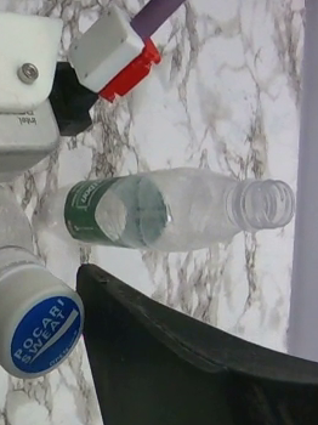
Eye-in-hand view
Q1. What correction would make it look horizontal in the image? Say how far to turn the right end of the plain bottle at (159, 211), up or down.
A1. turn it down by 2°

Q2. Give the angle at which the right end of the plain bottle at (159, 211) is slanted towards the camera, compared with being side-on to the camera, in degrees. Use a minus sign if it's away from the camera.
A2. 38

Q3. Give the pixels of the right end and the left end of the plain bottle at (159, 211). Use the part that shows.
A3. (294, 207) and (46, 214)

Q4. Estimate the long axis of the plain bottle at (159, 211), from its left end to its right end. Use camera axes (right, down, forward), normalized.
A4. [0.81, -0.02, -0.59]

